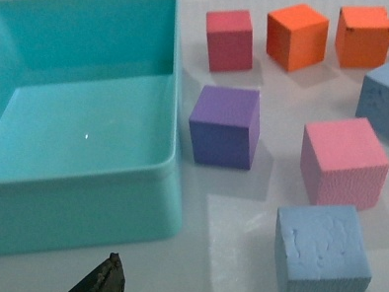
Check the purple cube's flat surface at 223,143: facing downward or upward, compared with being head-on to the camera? Down.
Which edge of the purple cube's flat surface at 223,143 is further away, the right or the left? Left.
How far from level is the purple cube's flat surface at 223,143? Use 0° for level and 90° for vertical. 87°.
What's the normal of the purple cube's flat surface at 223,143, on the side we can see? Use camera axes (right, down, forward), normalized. [-0.26, 0.70, -0.66]
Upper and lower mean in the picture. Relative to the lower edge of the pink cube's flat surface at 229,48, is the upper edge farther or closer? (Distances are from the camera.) Closer.
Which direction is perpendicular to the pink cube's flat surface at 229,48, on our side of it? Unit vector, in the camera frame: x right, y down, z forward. [0.02, 0.72, -0.70]
